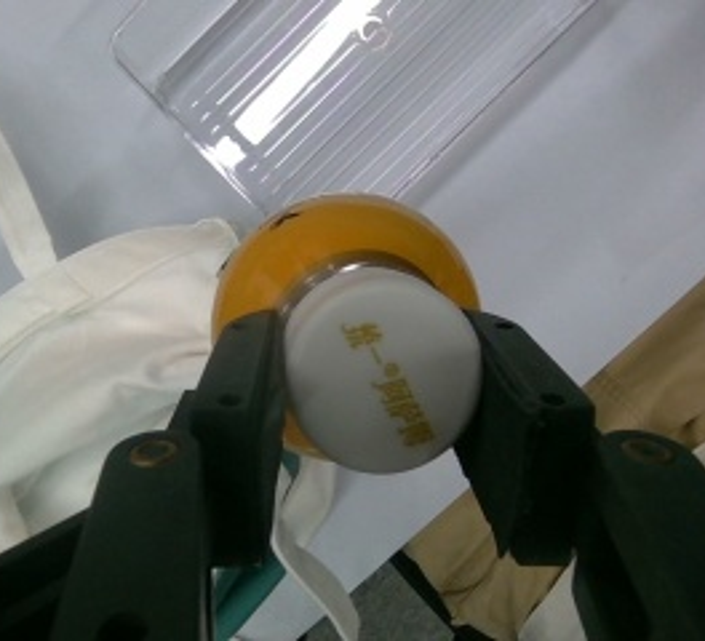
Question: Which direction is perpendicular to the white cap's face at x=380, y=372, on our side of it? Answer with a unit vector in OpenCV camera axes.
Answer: (0.06, 0.13, -0.99)

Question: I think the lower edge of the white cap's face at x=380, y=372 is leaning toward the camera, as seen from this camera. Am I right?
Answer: No

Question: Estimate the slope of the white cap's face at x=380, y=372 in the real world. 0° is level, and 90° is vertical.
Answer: 2 degrees

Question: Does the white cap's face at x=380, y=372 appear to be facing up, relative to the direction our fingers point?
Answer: Yes

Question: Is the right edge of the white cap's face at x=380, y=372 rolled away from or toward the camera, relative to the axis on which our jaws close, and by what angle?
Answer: 0 degrees

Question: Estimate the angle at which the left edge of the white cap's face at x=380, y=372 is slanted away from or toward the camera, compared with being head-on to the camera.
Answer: 6 degrees toward the camera

